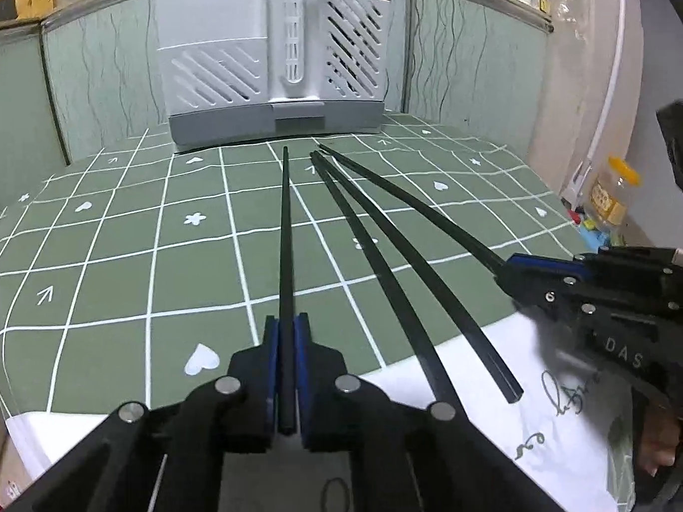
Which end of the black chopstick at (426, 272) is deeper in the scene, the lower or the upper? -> upper
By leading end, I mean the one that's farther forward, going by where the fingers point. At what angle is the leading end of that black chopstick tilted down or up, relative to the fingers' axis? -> 26 degrees up
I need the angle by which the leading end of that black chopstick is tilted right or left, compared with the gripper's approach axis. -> 19 degrees left
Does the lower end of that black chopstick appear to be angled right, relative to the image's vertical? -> yep
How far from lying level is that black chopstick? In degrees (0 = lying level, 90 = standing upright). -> 1 degree
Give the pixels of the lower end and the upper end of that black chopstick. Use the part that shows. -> (518, 400) and (317, 154)
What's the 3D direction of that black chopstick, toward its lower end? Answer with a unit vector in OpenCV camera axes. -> (0.42, 0.64, -0.64)
